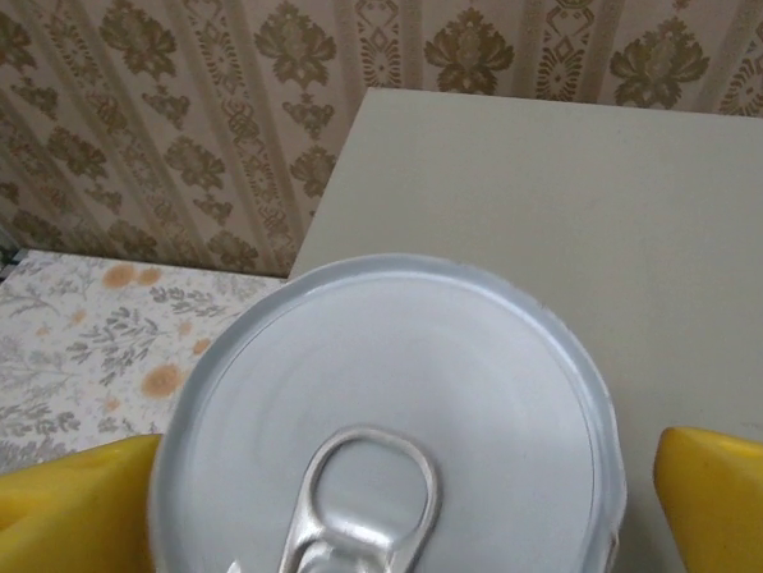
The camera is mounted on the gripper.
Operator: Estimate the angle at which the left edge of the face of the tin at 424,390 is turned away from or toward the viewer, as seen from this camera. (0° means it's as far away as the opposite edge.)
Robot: away by 1°
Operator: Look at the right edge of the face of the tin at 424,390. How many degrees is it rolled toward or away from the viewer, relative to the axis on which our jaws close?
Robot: toward by 1°
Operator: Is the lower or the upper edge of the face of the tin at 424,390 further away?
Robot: upper
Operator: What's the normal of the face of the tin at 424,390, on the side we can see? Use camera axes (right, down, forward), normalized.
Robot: (-0.08, -0.60, -0.80)
